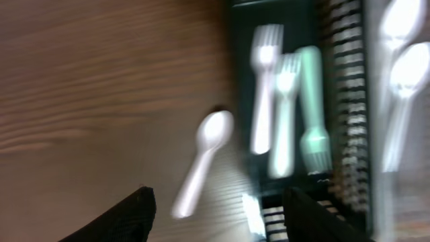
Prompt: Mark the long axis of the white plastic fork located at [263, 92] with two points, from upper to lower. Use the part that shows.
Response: [266, 24] and [260, 154]

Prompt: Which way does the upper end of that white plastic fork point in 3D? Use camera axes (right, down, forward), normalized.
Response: [0.02, -0.99, -0.13]

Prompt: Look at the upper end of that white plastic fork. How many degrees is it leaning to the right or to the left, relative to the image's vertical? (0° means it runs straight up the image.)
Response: Right by 3°.

